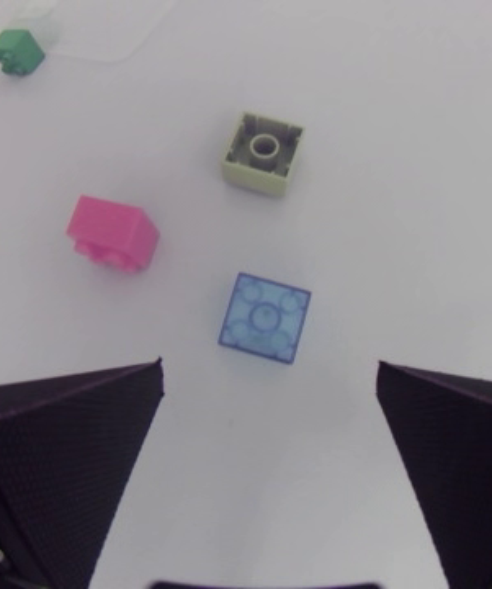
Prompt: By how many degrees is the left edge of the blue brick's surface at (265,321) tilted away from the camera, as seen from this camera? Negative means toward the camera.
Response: 1

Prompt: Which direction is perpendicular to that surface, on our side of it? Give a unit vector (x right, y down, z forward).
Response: [-0.07, -0.15, -0.99]

